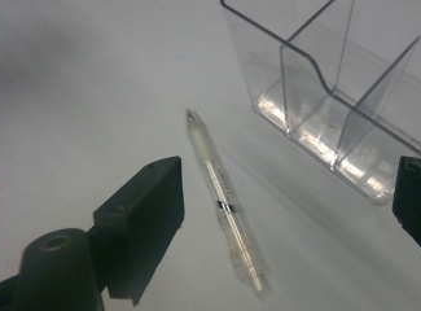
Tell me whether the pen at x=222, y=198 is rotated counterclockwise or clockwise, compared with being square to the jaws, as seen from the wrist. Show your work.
Ends: upper x=191, y=108; lower x=255, y=295
Axis, lower to upper (right, down, forward): [-0.29, -0.85, 0.45]
Fingers: [0.17, -0.31, 0.94]
Result: counterclockwise
